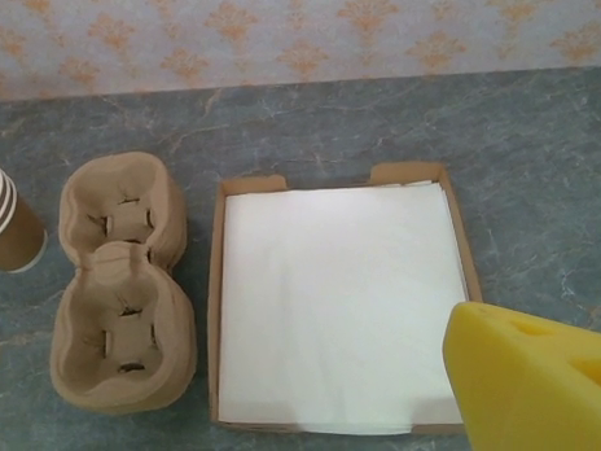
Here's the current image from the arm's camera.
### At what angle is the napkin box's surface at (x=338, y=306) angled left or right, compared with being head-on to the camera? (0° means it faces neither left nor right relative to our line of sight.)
0°

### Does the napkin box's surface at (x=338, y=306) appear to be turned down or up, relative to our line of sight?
up

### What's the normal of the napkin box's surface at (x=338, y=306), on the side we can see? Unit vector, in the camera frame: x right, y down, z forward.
(-0.06, -0.43, -0.90)

